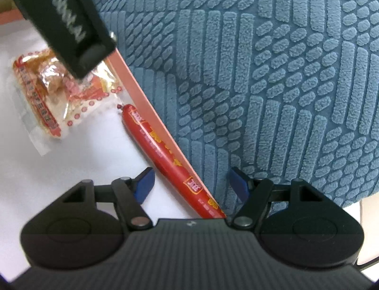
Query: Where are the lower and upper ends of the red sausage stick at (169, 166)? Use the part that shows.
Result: (220, 221) and (122, 107)
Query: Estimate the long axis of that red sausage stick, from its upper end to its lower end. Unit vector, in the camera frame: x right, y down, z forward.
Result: x=0.65, y=0.76, z=-0.01
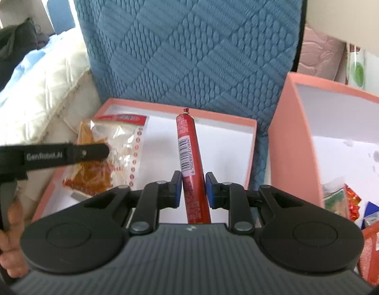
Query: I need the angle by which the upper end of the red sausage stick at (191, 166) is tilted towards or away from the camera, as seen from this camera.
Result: 27 degrees away
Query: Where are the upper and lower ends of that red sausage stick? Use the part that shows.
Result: (182, 108) and (200, 224)
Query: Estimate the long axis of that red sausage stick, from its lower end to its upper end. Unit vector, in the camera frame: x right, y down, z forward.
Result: x=-0.13, y=-0.86, z=0.50
